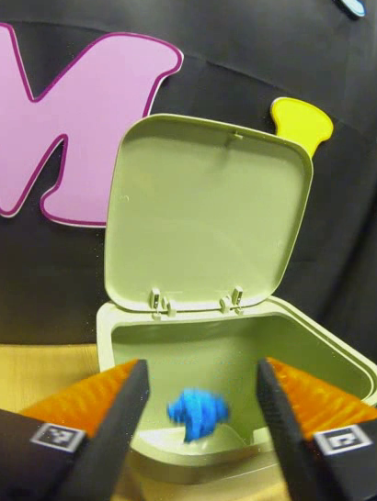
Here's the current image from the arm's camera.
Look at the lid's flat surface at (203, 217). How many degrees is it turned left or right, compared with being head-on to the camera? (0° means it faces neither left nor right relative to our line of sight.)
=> right by 23 degrees
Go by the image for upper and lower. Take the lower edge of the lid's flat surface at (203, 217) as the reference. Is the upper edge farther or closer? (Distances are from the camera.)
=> closer
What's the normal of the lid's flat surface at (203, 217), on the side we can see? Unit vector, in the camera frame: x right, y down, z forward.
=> [0.34, 0.41, -0.85]
